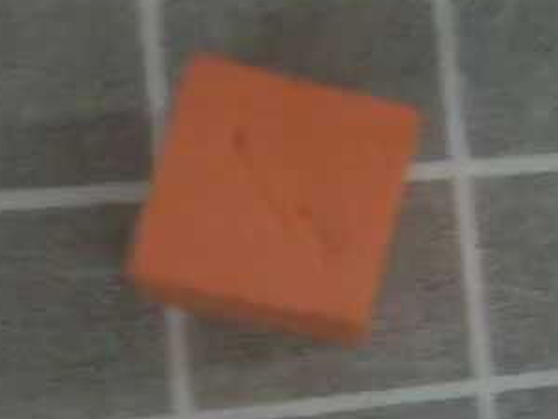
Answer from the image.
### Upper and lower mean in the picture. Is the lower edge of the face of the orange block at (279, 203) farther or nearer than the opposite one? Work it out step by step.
Normal (right, down, forward): x=0.00, y=-0.21, z=-0.98
Result: Nearer.

